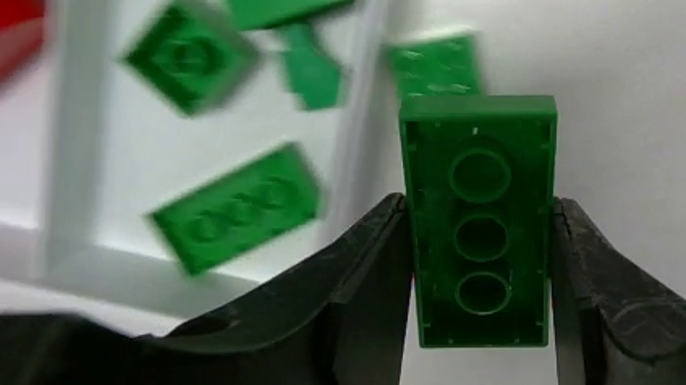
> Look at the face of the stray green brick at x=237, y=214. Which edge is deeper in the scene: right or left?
the left edge
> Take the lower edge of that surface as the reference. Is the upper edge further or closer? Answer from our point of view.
closer
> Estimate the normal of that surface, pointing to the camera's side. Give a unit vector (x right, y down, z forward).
x=-0.25, y=0.30, z=-0.92
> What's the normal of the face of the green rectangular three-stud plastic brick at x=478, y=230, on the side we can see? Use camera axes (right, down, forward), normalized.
x=-0.18, y=0.52, z=-0.83
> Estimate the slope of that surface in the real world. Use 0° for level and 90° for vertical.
13°
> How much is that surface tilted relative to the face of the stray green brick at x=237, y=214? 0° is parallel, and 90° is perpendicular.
14°
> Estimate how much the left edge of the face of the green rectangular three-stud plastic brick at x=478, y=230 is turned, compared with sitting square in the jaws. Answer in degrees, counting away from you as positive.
-3
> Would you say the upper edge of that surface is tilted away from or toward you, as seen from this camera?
toward me
